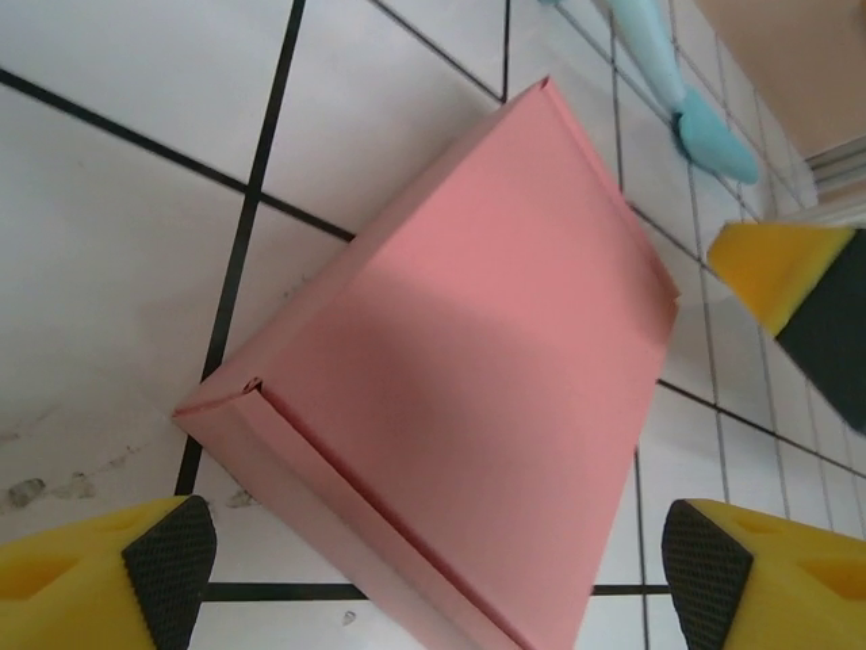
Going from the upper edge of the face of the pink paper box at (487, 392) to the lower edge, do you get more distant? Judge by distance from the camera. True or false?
False.
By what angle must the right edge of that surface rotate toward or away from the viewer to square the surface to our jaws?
Turn it 40° toward the viewer.
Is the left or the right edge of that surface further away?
Right.
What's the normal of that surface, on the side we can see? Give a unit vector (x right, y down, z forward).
x=0.64, y=-0.21, z=-0.74
